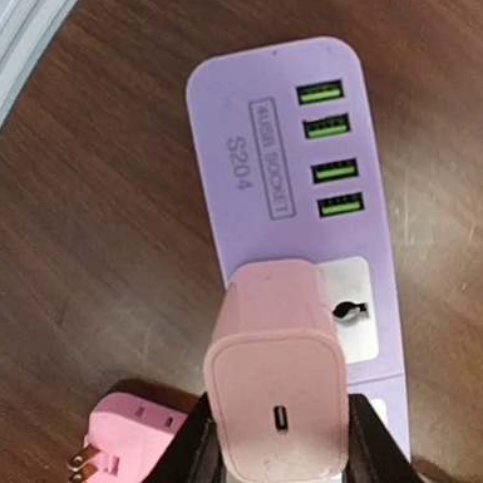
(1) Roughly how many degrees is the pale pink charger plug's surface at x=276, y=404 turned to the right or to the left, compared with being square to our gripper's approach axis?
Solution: right by 1 degree
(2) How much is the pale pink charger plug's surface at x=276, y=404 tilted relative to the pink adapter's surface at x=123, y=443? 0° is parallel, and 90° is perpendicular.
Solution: 3 degrees
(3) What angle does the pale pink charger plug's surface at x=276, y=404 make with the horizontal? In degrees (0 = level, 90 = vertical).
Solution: 4 degrees
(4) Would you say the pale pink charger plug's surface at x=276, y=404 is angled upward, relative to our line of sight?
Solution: no
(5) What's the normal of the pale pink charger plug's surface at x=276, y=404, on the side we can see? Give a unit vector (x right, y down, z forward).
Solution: [-0.08, 0.23, -0.97]
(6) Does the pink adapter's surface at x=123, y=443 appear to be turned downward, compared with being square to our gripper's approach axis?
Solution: no
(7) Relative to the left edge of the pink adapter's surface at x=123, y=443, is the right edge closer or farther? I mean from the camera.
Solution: closer
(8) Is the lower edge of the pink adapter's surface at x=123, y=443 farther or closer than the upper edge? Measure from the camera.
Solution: farther
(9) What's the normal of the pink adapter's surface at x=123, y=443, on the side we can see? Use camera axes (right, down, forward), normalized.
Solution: [-0.14, 0.24, -0.96]
